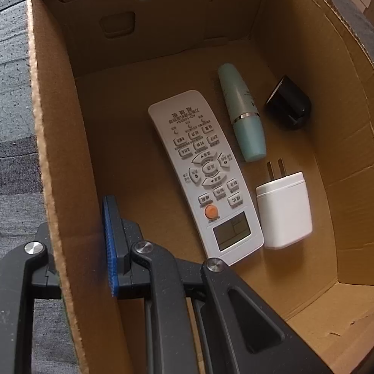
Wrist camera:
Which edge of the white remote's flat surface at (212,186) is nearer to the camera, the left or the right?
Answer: the left edge
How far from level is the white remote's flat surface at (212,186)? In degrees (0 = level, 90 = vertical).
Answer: 7 degrees
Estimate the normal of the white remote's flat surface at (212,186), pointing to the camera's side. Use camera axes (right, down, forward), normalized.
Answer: (0.24, -0.09, -0.97)
